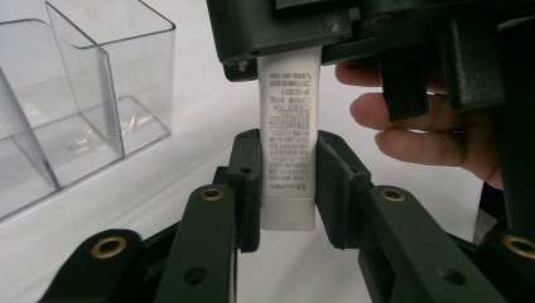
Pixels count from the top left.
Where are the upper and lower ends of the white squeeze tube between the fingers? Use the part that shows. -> x=288, y=48 and x=288, y=230
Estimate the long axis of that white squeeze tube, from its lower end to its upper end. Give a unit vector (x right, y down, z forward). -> x=-0.01, y=-0.99, z=-0.14
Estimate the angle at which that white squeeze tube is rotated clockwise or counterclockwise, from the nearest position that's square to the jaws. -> 1° CCW
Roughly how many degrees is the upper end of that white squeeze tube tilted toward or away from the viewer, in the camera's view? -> 6° toward
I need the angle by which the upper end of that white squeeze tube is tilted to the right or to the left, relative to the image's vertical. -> 0°
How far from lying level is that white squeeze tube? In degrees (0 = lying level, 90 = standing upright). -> 48°
